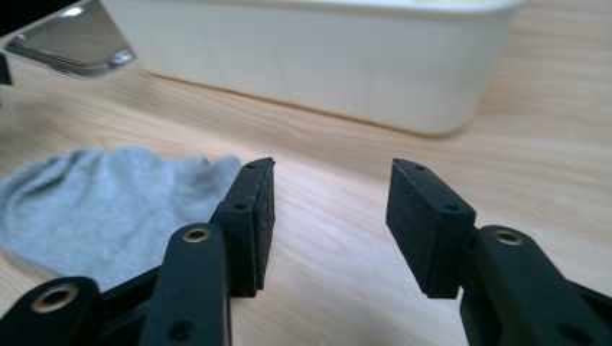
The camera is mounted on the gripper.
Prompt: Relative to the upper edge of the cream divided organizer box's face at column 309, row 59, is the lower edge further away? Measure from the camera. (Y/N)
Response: Y

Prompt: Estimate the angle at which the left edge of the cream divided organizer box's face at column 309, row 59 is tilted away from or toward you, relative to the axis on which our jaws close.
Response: away from me by 27°

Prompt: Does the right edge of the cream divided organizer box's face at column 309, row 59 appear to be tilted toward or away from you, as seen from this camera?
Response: toward me

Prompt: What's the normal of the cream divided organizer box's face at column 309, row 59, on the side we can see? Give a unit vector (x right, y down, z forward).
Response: [-0.46, 0.75, -0.48]

